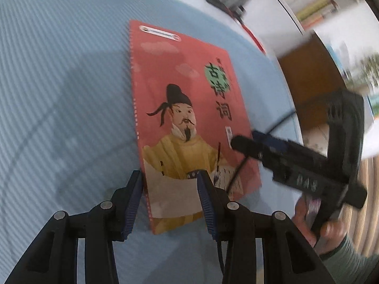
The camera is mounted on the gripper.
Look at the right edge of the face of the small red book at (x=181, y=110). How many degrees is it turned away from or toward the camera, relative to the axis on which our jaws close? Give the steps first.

Normal (right, down, forward): x=0.57, y=-0.21, z=-0.79
Line between the fingertips: x=0.99, y=0.00, z=0.13
Result: Away from the camera by 27 degrees

